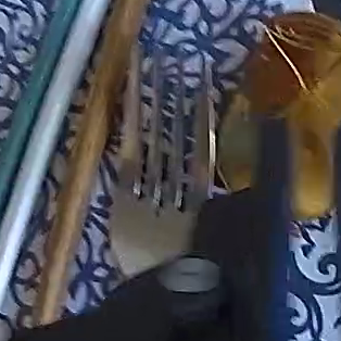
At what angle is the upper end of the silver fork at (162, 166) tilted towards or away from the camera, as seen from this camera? away by 5°
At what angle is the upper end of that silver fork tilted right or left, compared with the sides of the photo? right by 10°
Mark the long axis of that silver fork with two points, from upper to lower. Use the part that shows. (184, 52) and (142, 280)
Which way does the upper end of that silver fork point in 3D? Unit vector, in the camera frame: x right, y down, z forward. (0.18, -0.98, 0.08)
